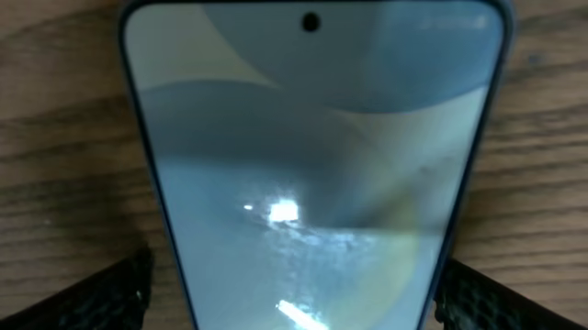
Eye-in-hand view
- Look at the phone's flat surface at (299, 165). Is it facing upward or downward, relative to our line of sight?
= Down
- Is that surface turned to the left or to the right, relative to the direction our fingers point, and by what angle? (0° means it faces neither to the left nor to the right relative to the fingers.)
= Left by 1°
